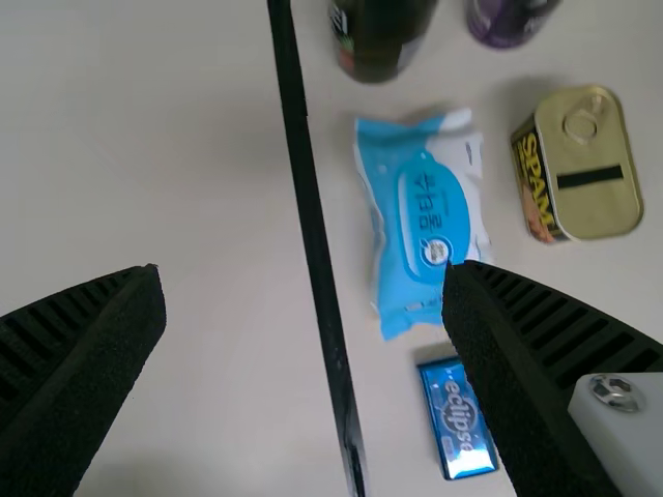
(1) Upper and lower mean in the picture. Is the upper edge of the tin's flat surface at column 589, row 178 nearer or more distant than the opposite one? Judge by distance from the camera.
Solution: more distant
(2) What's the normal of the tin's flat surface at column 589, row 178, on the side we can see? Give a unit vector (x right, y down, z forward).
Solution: (0.01, -0.08, -1.00)
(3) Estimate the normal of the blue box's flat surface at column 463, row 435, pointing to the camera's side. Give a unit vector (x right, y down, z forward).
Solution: (-0.08, -0.10, -0.99)
